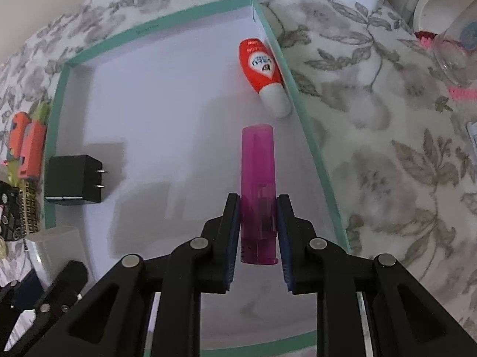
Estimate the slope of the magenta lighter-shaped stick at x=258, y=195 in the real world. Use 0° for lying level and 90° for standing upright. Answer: 2°
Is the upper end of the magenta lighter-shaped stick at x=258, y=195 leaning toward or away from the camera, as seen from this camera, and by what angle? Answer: 5° away from the camera
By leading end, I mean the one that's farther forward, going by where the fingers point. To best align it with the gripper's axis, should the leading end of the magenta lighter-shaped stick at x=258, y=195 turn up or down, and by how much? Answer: Turn it 57° down
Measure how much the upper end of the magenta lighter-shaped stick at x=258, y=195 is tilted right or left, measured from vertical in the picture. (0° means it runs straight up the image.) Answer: 2° left
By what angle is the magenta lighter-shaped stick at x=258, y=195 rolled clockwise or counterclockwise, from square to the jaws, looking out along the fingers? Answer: 2° counterclockwise
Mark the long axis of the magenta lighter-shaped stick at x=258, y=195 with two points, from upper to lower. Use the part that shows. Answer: x=255, y=124 and x=260, y=264
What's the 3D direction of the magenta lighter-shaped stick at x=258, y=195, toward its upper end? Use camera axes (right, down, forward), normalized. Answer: [-0.01, -0.99, 0.15]
